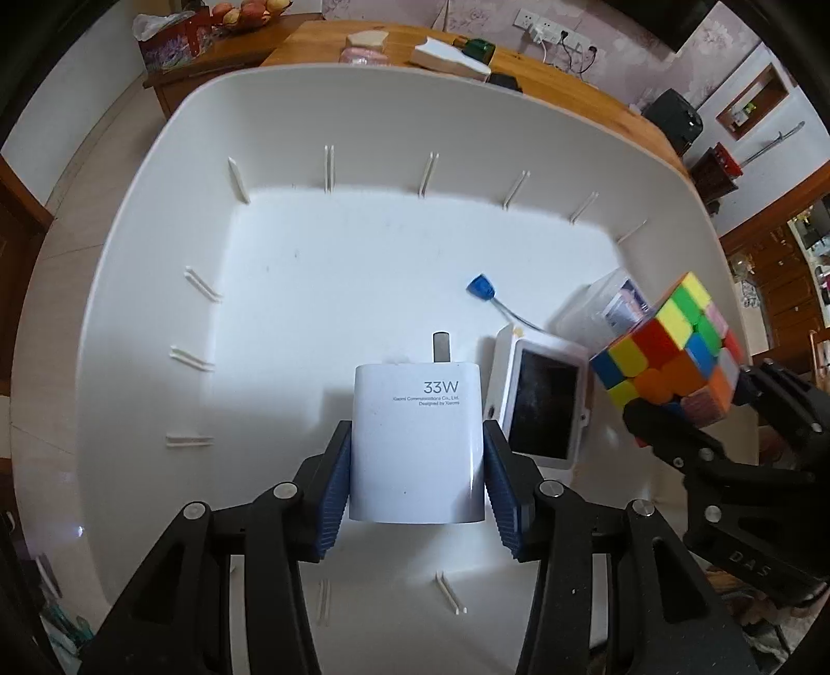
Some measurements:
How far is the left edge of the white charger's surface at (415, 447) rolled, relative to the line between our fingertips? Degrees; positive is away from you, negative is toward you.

2

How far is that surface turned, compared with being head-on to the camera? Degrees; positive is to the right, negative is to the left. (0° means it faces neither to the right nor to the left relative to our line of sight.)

-2

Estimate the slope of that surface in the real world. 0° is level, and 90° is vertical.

13 degrees.

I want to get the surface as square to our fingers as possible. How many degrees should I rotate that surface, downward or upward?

Turn it 33 degrees down.

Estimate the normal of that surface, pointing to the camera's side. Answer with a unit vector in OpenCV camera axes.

(-0.03, -0.33, -0.94)

